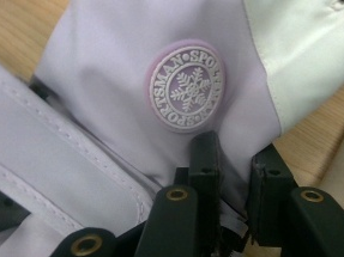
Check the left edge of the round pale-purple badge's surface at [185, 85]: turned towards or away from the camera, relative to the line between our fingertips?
Towards
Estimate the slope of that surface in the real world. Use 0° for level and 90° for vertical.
40 deg
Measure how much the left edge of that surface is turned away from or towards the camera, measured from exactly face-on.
5 deg towards
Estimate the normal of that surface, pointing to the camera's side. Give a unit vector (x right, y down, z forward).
x=0.04, y=0.23, z=-0.97
